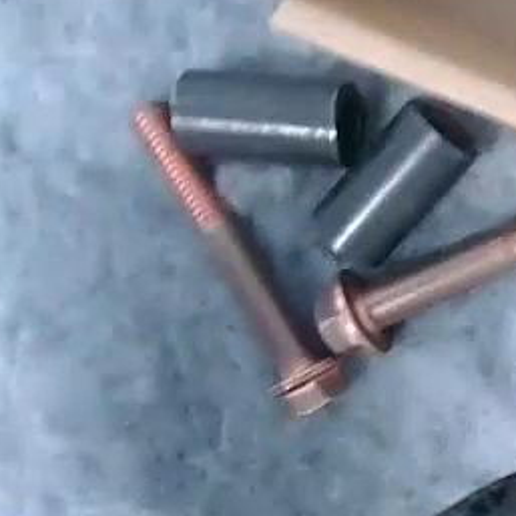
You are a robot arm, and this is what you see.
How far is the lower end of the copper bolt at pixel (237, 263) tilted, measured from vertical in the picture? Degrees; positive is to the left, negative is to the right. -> -31
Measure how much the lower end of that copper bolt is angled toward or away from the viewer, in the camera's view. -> 7 degrees toward
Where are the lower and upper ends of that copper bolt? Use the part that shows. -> (323, 406) and (143, 104)
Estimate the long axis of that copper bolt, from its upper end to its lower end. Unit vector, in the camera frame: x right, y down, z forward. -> (0.47, 0.88, -0.12)
